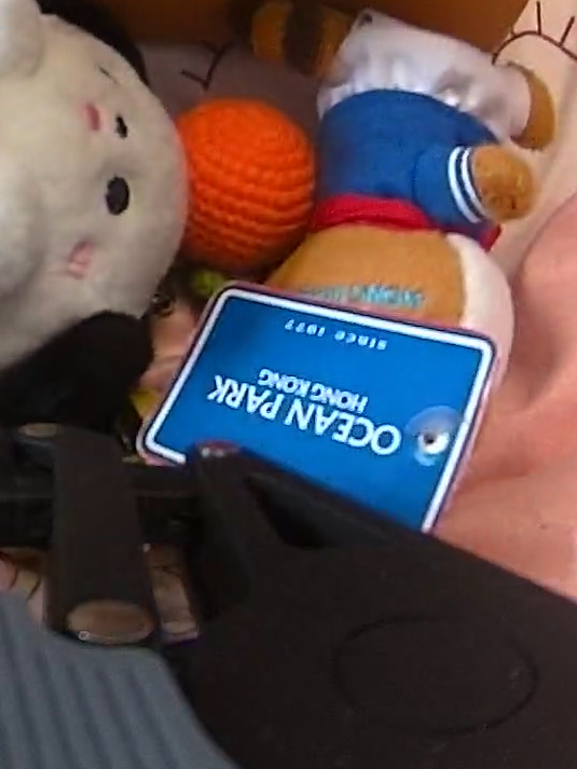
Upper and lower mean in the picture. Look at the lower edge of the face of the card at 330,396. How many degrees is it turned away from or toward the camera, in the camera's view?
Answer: 21° toward.
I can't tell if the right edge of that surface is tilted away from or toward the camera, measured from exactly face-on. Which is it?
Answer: Toward.
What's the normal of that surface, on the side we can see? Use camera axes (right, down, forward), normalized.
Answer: (-0.30, -0.36, -0.88)
